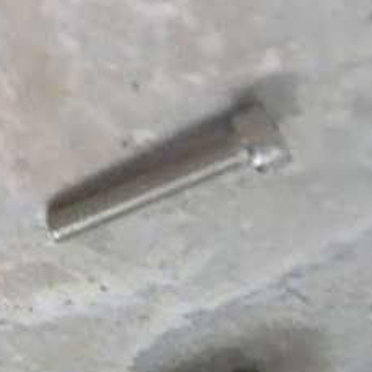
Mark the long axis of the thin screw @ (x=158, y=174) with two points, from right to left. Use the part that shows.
(x=277, y=122) and (x=44, y=222)
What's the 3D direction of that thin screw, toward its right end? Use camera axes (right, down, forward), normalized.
x=0.91, y=-0.41, z=-0.08
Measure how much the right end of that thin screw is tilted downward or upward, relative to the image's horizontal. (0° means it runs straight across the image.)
up by 23°
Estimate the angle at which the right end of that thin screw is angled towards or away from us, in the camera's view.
towards by 5°
